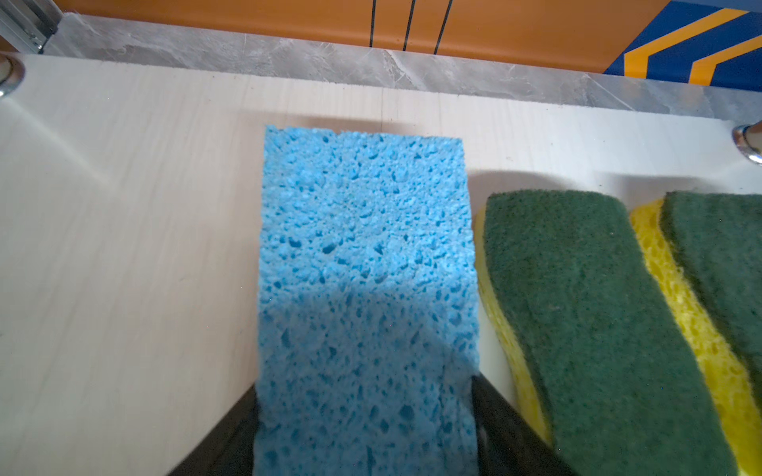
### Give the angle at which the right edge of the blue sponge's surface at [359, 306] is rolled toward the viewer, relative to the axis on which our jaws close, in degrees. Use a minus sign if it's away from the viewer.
-9

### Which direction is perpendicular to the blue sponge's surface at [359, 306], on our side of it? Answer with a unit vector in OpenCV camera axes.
(0.19, -0.23, -0.95)

